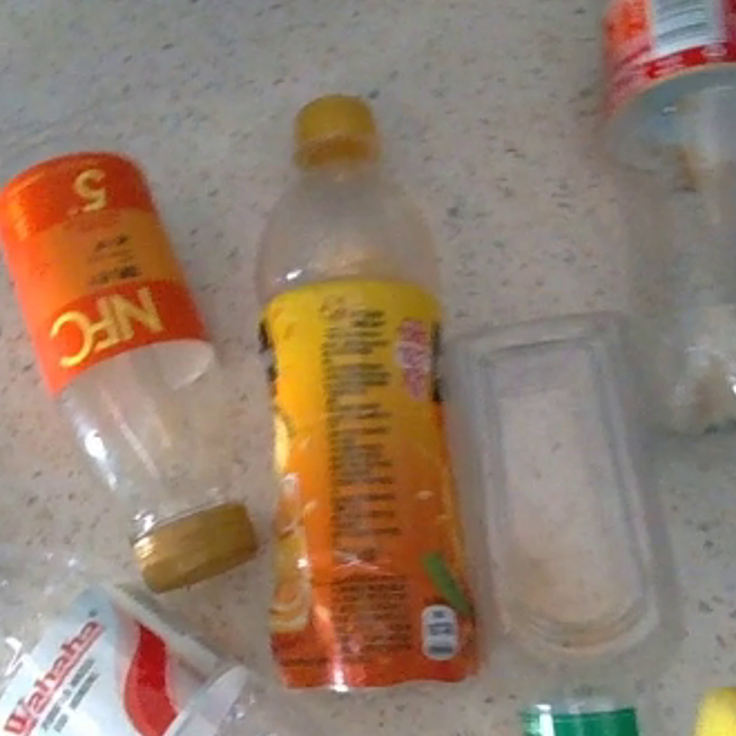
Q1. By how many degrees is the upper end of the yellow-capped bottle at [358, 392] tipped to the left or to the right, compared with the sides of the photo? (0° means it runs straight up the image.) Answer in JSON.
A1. {"direction": "left", "degrees": 5}

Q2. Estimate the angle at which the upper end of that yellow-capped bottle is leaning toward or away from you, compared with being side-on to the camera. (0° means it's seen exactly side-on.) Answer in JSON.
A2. {"direction": "away", "degrees": 25}

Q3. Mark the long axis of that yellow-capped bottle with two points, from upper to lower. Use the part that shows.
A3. [333, 96] and [383, 686]

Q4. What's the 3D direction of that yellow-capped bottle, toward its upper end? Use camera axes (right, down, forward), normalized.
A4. (-0.08, -0.91, 0.41)

